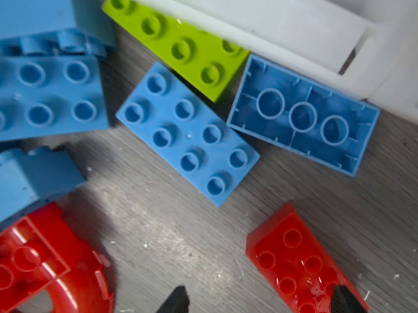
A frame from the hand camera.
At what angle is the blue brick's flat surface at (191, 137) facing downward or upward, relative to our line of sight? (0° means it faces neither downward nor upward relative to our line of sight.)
Down by 3°.
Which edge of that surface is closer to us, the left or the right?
Right.
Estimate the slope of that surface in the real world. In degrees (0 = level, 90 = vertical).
1°.
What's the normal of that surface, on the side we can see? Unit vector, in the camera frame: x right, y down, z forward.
[-0.19, 0.12, -0.97]
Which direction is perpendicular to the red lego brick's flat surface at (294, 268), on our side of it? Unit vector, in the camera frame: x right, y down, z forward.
[-0.13, 0.06, -0.99]
